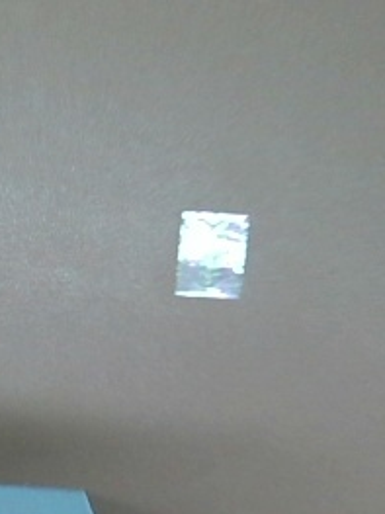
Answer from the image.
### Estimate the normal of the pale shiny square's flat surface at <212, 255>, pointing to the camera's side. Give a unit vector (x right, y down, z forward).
(0.22, -0.06, -0.97)

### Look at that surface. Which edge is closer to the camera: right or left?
left

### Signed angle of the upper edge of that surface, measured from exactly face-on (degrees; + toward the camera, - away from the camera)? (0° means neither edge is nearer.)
-4

